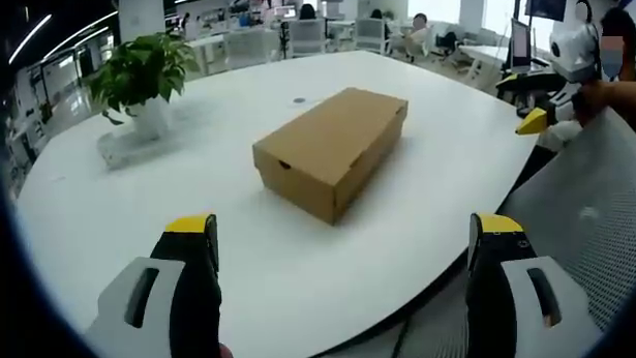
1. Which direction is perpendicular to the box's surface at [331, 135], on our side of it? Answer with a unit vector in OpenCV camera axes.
x=-0.06, y=-0.71, z=-0.70
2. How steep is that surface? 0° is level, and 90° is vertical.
0 deg
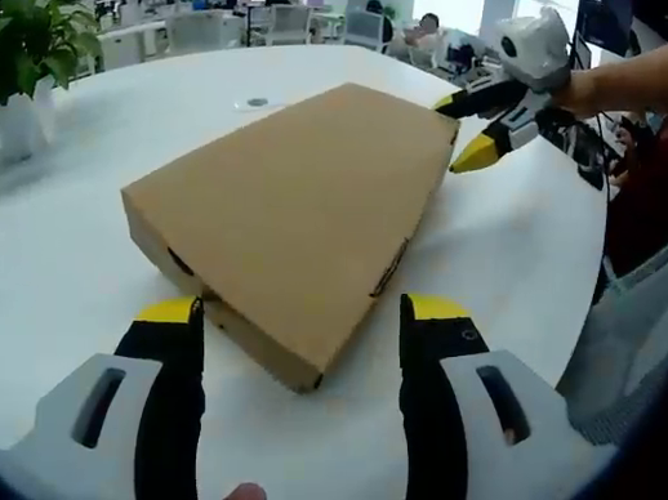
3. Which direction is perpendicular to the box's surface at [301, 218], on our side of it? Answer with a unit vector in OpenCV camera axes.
x=0.17, y=-0.60, z=-0.78
